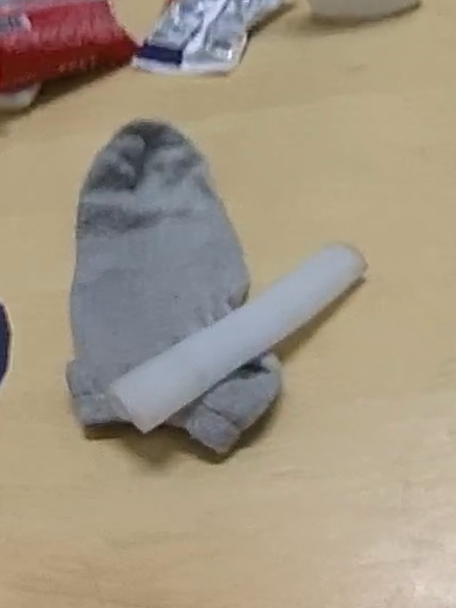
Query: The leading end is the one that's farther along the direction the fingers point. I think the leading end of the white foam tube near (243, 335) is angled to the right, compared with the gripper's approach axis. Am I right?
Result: Yes
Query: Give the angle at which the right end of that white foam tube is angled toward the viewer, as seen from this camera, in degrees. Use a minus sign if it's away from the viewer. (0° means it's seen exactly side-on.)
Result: -28
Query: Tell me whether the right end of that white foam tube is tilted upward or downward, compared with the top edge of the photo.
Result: Up
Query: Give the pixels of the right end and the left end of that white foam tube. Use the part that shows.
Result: (360, 253) and (123, 412)
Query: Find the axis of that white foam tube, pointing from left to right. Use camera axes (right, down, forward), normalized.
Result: [0.75, -0.48, 0.45]
